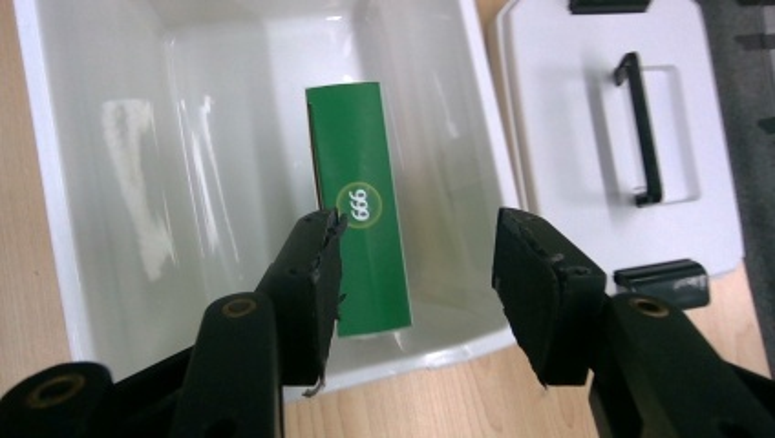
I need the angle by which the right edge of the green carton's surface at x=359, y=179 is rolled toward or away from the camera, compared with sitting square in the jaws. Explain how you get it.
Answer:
Normal (right, down, forward): (0.12, -0.12, -0.98)
Line between the fingertips: (1.00, 0.01, 0.01)
Result: Away by 7°
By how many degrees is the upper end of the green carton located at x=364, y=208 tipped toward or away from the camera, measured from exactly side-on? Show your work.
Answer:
Ends: upper x=341, y=84; lower x=386, y=330
Axis, lower to upper (right, down, forward): (-0.18, -0.98, 0.09)
Result: Away by 8°
